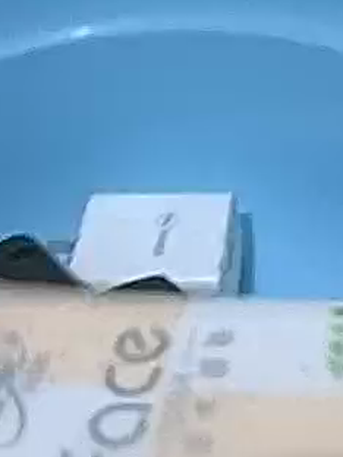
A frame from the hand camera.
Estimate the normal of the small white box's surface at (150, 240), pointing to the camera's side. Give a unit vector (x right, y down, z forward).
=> (-0.16, -0.69, -0.70)
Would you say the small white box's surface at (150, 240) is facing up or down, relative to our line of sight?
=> Up.
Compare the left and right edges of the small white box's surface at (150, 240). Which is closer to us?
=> Right.
